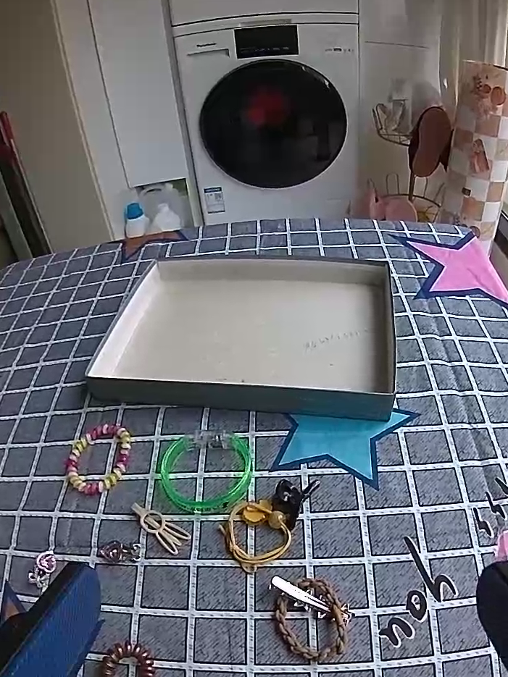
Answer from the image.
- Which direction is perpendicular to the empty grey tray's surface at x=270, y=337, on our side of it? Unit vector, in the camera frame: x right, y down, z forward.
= [-0.11, -0.74, -0.66]
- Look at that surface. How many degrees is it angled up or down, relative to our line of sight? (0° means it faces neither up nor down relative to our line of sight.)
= 48 degrees up.
